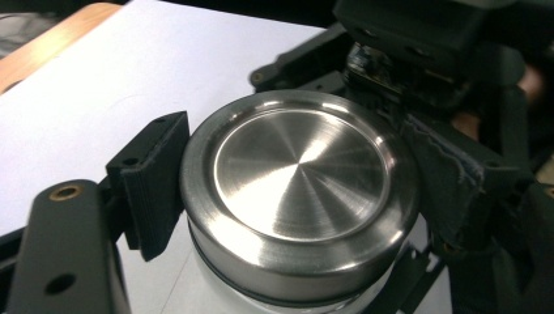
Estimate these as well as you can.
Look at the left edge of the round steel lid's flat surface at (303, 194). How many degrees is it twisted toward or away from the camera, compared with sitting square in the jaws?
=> Toward by 1 deg.
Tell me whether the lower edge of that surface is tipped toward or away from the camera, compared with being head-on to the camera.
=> Toward.
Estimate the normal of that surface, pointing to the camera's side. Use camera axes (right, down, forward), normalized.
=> x=0.02, y=-0.58, z=-0.81
